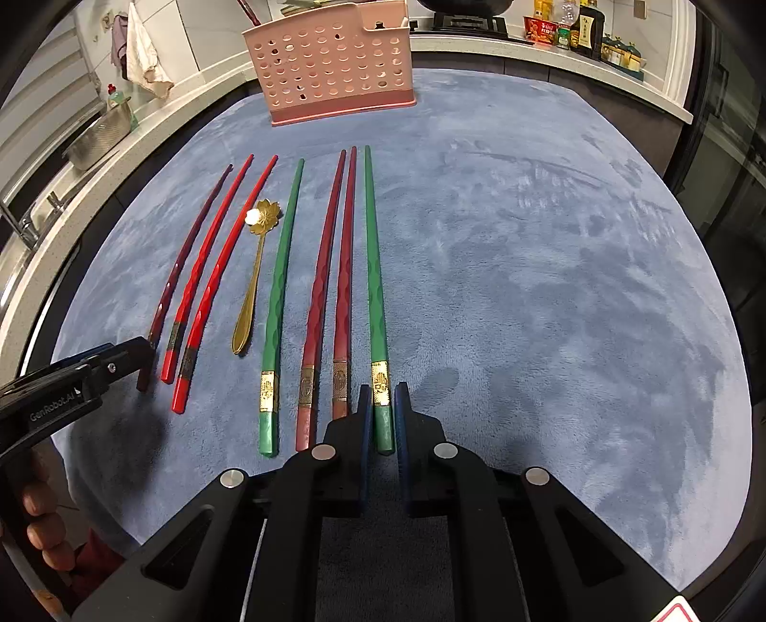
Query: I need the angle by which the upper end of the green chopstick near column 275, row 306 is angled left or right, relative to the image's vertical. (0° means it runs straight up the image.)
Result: 6 degrees right.
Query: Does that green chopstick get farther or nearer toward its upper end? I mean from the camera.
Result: Farther.
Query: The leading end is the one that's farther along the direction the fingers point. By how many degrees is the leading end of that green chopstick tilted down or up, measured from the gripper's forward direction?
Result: 44 degrees up.
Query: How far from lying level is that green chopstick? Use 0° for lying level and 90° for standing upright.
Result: 1 degree.
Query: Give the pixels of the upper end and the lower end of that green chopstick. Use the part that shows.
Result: column 302, row 158 and column 268, row 456
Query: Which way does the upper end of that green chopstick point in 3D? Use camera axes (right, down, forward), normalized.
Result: (-0.10, -0.83, 0.54)
